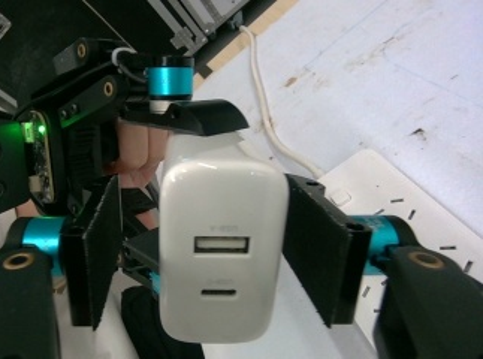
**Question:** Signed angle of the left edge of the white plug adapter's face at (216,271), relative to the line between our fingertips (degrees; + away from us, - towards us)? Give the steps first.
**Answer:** Normal (right, down, forward): x=0.16, y=0.30, z=-0.94
Line between the fingertips: x=0.97, y=0.01, z=0.23
Result: 4

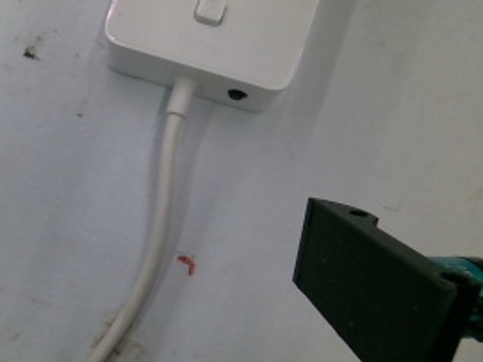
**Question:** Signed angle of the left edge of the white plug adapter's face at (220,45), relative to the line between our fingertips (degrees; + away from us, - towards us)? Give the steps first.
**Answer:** Normal (right, down, forward): x=0.26, y=-0.14, z=-0.96
Line between the fingertips: x=0.94, y=0.01, z=0.33
Result: 4

